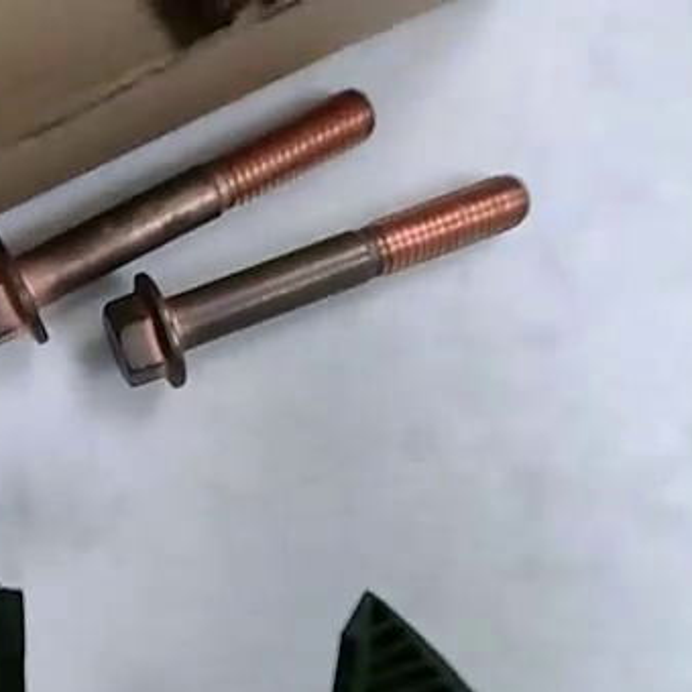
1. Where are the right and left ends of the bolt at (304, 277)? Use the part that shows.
(527, 193) and (112, 350)
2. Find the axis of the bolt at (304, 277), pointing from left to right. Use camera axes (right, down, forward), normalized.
(0.88, -0.33, 0.34)
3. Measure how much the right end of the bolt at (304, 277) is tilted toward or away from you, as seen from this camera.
20° away from me
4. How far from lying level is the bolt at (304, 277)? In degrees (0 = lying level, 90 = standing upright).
6°
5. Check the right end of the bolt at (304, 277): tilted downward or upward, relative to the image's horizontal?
Upward
